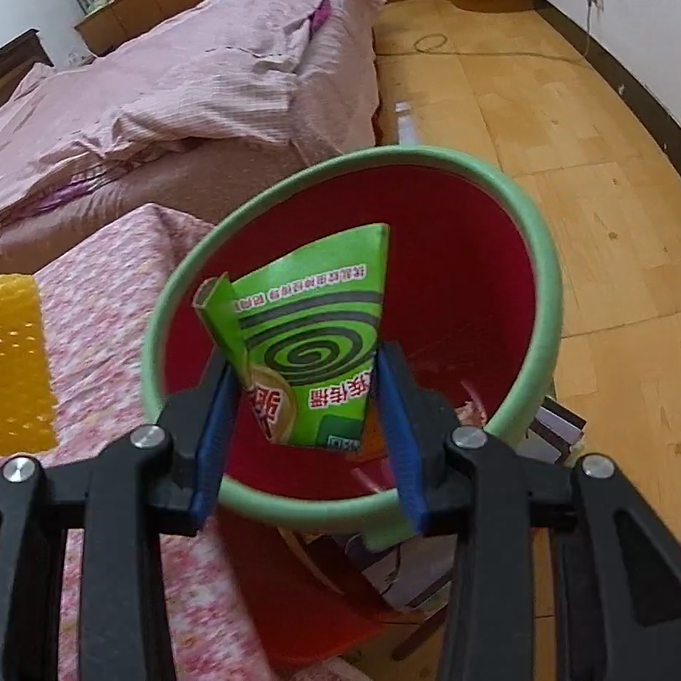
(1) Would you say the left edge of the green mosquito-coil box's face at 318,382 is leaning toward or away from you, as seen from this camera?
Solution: Away
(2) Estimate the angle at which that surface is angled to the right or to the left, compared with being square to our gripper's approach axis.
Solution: 14° left
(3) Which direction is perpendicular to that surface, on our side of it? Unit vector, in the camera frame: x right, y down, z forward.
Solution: [-0.11, -0.18, -0.98]
